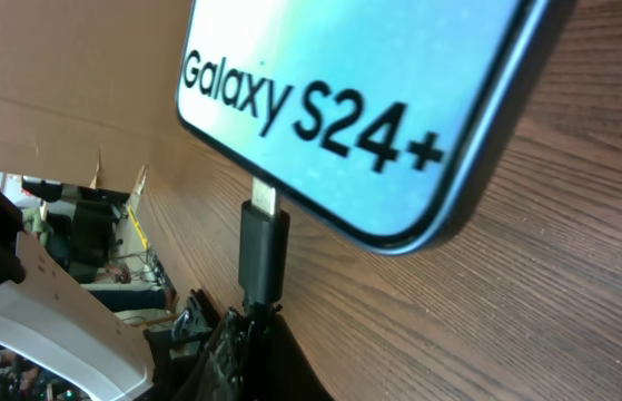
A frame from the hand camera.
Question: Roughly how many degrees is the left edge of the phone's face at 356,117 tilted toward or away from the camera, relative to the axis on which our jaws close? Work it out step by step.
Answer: Normal (right, down, forward): x=-0.64, y=-0.04, z=-0.77
Line between the fingertips: x=0.99, y=0.01, z=0.13
Result: 47° away

